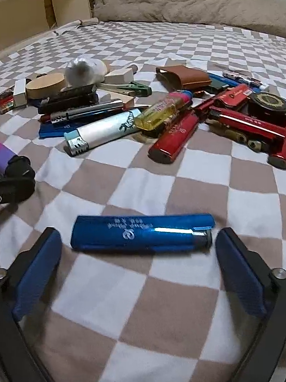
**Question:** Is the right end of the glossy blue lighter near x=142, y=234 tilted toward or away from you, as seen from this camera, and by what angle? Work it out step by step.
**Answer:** Ends: right x=215, y=233; left x=70, y=231
Axis, left to right (right, down, forward): (1.00, -0.01, -0.07)
Result: Toward by 5°.

